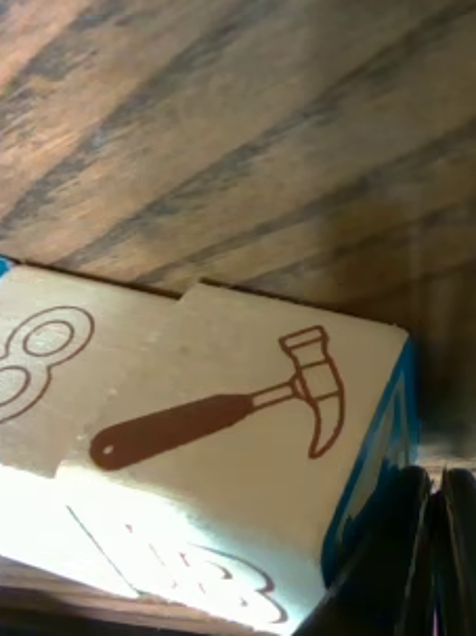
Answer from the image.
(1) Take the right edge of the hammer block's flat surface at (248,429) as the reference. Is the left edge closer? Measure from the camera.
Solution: no
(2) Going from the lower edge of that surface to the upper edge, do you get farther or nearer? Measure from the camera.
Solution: farther
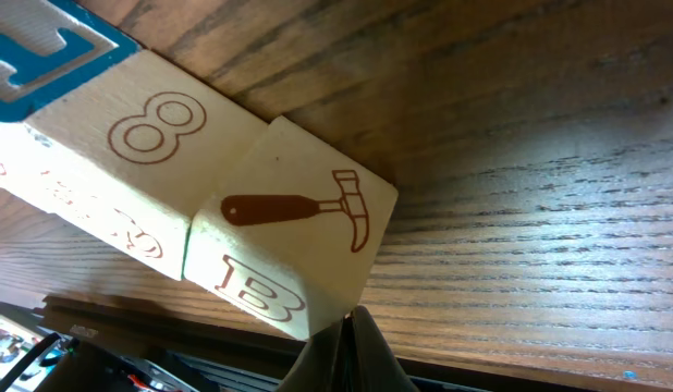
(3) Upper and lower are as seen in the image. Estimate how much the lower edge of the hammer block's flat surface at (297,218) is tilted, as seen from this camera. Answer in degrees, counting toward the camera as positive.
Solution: 20
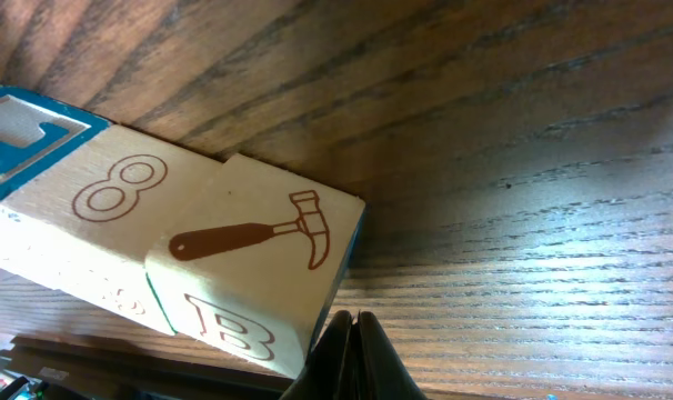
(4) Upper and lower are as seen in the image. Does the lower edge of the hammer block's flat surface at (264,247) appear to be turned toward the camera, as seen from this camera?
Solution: yes
